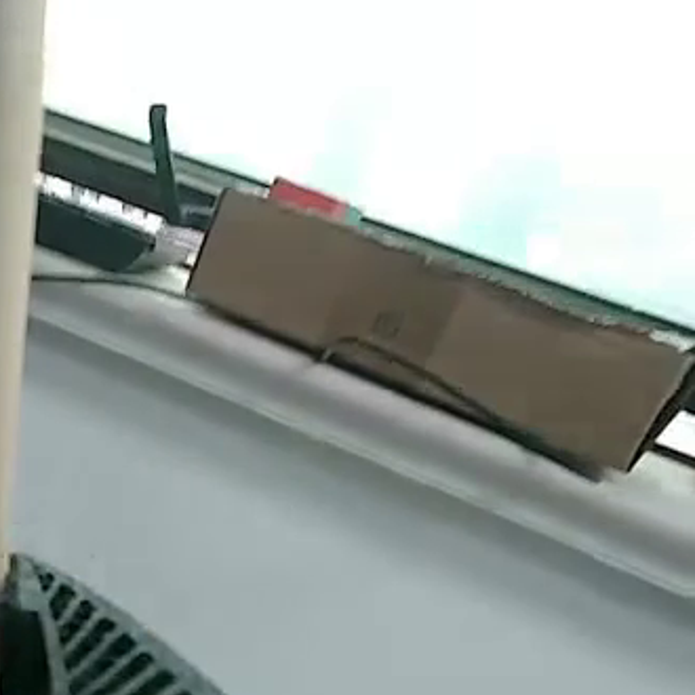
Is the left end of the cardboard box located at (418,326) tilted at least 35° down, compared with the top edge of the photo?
No

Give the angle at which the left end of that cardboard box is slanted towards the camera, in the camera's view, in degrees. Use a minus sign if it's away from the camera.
-5

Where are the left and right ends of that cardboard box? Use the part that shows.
(204,235) and (666,432)

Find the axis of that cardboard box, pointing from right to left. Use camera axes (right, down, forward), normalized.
x=-0.90, y=-0.43, z=0.13

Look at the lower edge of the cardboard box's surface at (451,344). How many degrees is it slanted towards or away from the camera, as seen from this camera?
5° away

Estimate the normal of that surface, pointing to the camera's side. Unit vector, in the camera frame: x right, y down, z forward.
x=-0.19, y=0.09, z=-0.98

